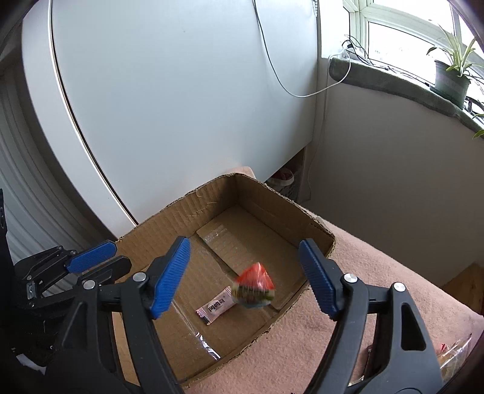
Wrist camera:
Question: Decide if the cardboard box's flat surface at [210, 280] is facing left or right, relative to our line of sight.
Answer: Left.

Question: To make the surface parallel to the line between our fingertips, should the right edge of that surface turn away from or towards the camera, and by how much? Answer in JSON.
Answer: {"turn": "away", "degrees": 5}

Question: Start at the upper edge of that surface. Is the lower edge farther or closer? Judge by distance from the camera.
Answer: Closer.

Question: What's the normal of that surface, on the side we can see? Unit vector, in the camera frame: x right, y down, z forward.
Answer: [-0.09, -0.68, -0.73]

